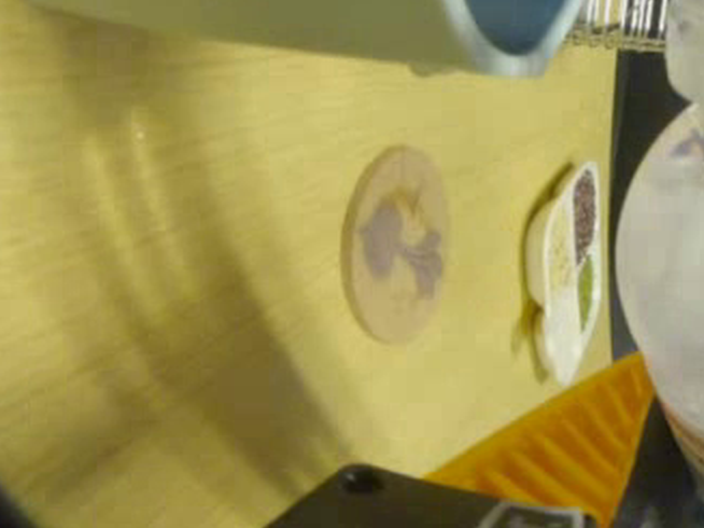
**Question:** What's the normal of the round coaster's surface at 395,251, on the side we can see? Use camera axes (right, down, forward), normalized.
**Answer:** (0.86, 0.11, -0.50)

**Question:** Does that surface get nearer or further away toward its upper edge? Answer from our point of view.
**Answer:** nearer

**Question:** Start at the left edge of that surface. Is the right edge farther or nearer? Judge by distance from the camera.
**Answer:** farther

